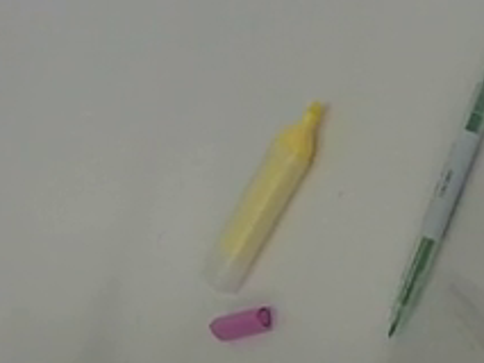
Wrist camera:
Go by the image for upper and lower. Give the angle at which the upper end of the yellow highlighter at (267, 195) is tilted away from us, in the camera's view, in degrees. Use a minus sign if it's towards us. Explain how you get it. Ends: upper (320, 102); lower (215, 287)
Axis, lower to upper (right, down, forward): x=0.49, y=-0.86, z=-0.11
Result: -6
